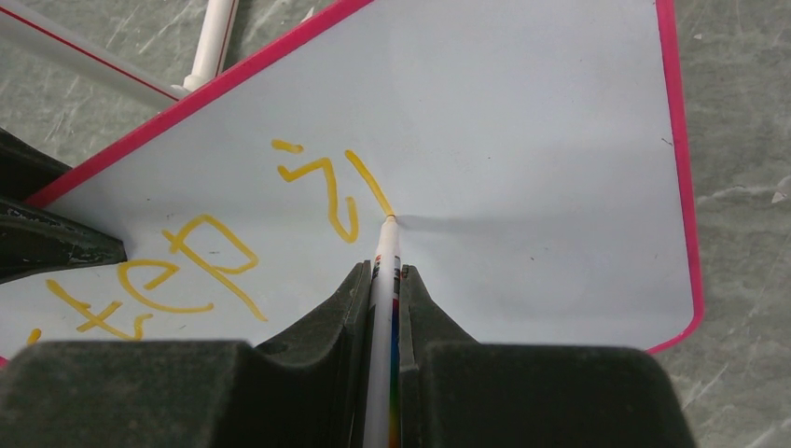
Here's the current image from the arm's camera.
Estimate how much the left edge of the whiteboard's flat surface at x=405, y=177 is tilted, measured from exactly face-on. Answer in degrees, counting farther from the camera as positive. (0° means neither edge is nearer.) -6
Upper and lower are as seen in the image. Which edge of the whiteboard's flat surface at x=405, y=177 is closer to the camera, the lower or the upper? Upper
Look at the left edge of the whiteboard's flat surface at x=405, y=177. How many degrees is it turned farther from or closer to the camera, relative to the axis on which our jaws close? Closer by 5 deg
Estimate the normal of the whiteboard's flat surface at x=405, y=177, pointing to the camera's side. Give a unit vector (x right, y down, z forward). [0.07, 0.52, -0.85]
